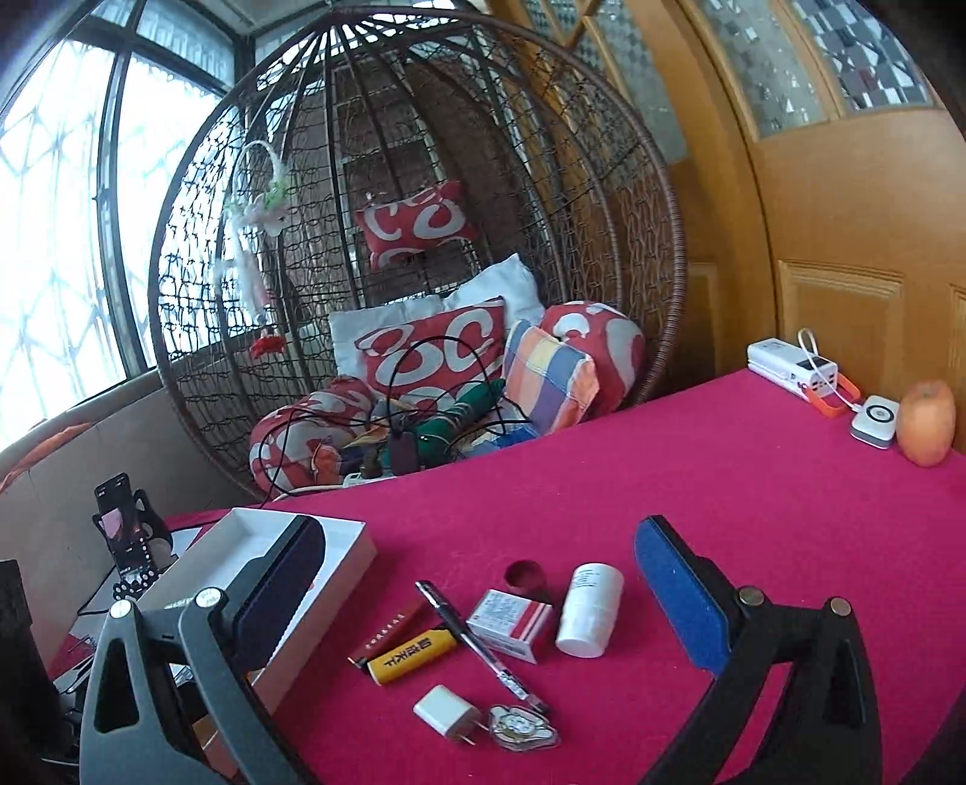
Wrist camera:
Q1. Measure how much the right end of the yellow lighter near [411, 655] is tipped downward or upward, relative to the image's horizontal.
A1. 30° up

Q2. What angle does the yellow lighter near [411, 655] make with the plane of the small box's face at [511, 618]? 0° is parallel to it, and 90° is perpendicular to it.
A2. 0°

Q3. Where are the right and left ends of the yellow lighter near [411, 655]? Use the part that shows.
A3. [450, 632] and [371, 676]

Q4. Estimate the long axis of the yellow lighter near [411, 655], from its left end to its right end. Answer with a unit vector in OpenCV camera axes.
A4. (0.80, -0.40, 0.44)

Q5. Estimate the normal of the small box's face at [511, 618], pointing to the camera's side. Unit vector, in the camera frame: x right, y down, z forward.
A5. (-0.28, -0.90, -0.34)

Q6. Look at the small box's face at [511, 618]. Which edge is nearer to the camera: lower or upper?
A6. Lower

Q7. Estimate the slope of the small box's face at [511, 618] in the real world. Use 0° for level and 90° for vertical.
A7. 0°

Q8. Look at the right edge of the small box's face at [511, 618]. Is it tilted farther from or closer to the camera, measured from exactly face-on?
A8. Closer

